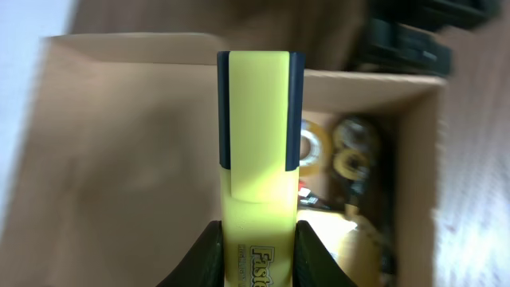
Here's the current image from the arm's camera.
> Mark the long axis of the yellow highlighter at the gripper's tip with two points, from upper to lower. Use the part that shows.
(x=257, y=51) and (x=261, y=286)
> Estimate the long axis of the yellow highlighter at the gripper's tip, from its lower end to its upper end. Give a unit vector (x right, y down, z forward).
x=-0.02, y=-0.97, z=-0.25
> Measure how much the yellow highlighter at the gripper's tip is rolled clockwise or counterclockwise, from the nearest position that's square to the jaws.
CCW by 2°
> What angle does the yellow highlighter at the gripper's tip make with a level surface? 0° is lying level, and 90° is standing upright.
23°
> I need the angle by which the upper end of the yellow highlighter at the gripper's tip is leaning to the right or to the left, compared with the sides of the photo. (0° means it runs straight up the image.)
left by 1°
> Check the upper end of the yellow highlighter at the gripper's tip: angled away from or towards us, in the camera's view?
towards
